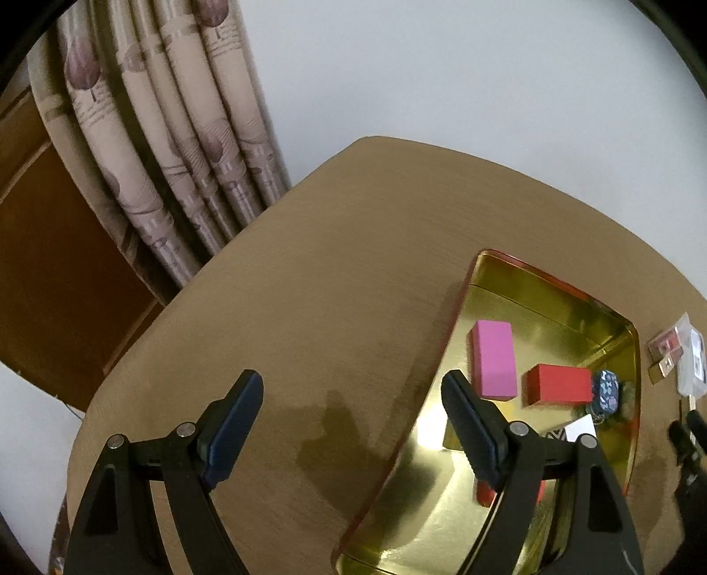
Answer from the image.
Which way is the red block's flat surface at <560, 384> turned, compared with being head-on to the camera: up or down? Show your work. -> Normal (right, down, forward): x=-0.07, y=-0.55, z=-0.83
Result: Up.
